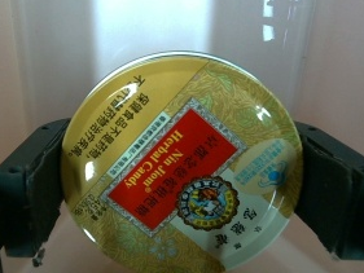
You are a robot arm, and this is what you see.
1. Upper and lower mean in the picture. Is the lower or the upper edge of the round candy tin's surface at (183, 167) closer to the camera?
the upper edge
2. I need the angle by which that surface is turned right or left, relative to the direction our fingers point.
left by 2 degrees
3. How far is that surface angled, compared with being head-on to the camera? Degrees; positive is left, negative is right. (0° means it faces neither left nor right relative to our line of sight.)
-5
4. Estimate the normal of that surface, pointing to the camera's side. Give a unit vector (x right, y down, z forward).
(0.08, 0.27, -0.96)
